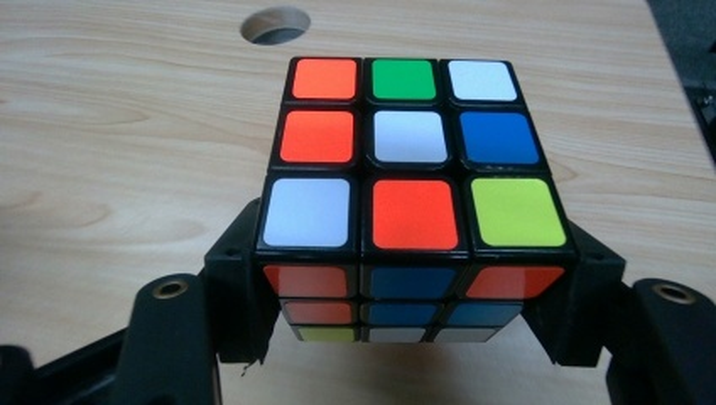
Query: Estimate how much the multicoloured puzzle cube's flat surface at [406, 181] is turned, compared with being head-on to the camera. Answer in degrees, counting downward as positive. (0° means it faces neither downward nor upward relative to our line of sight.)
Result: -36
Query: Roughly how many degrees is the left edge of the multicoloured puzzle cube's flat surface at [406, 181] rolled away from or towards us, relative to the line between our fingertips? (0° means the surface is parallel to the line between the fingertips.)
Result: 1° away.
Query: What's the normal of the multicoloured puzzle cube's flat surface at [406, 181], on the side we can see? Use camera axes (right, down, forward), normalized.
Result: x=-0.01, y=-0.54, z=-0.84
